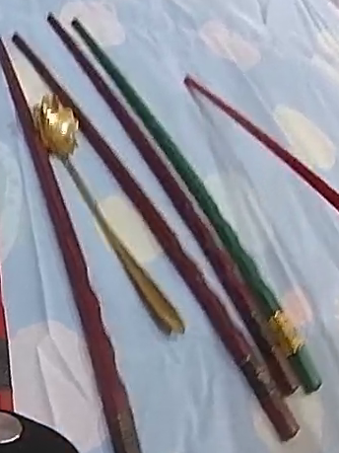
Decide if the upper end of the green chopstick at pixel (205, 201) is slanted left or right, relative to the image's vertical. Left
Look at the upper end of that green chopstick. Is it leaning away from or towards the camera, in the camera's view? Away
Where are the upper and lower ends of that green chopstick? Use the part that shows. (73, 21) and (315, 390)
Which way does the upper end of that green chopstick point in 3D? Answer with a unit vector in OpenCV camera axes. [-0.52, -0.79, 0.32]
